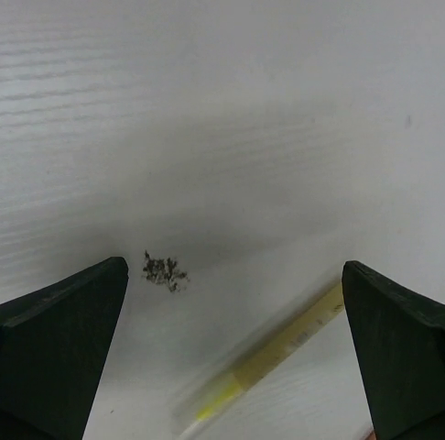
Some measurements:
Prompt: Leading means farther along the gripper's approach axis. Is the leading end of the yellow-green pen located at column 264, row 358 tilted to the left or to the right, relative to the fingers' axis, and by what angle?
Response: 56° right

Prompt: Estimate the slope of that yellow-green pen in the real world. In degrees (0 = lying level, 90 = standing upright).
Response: 0°

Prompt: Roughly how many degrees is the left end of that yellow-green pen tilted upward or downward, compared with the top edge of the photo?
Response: 39° down

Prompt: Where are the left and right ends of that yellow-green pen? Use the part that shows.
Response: column 174, row 431 and column 346, row 291

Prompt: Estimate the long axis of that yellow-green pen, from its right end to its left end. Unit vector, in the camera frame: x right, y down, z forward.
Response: [-0.80, 0.60, -0.07]

